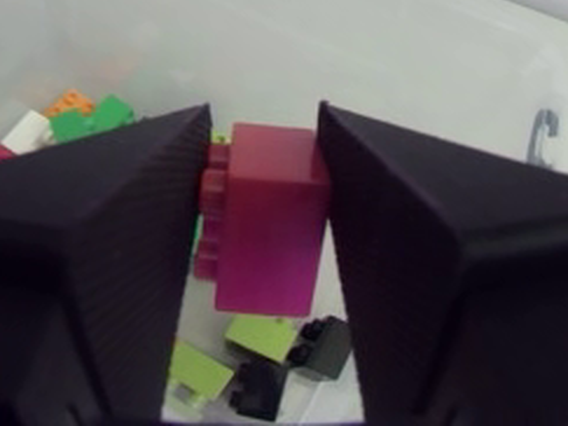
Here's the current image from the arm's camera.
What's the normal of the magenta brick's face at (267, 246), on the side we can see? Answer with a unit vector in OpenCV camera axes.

(0.05, 0.50, -0.86)

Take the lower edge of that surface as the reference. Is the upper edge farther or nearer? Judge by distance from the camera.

Nearer.

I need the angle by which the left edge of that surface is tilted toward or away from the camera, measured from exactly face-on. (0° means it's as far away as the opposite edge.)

1° toward.

